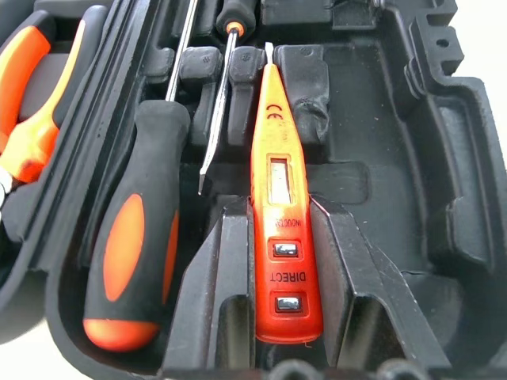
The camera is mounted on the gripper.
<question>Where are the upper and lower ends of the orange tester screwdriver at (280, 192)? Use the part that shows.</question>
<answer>(268, 43) and (291, 343)</answer>
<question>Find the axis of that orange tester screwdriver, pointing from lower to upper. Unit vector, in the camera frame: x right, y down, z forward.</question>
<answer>[-0.02, -0.84, 0.55]</answer>
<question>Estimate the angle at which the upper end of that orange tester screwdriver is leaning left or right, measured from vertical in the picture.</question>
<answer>Left by 4 degrees</answer>
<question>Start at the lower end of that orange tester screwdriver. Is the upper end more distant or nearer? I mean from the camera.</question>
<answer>More distant</answer>
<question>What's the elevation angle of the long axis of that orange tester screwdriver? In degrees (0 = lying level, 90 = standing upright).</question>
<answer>4 degrees</answer>
